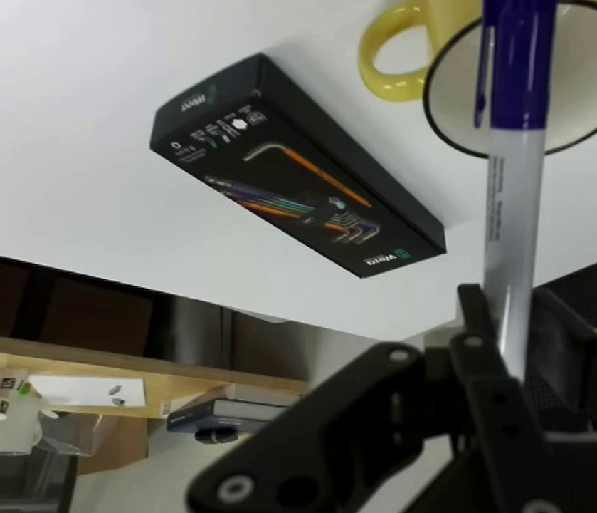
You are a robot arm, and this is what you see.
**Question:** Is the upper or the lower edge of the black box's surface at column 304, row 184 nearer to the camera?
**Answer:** The upper edge

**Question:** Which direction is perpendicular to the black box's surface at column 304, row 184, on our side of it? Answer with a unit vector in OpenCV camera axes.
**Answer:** [-0.05, 0.88, -0.46]

